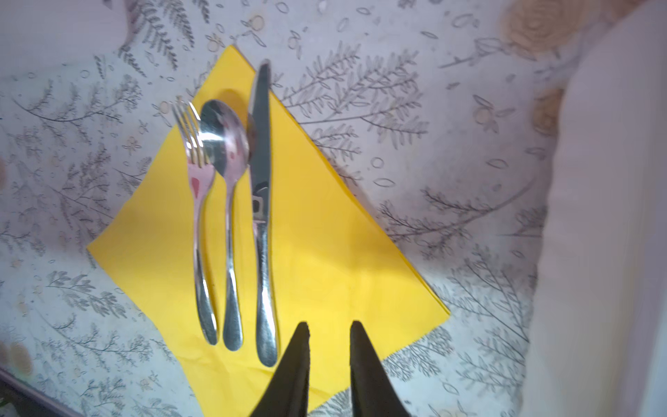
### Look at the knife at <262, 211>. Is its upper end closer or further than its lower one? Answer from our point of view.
closer

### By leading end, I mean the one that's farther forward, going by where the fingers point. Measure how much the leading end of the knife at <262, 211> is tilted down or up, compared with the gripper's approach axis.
up by 70 degrees

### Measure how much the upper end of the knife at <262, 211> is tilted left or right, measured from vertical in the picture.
left by 1 degree

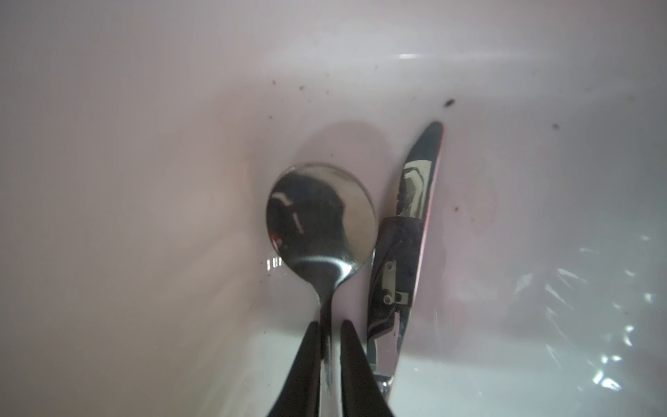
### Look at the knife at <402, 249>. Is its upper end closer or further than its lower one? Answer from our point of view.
closer

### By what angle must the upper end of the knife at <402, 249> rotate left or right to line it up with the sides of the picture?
turn it left by 12 degrees

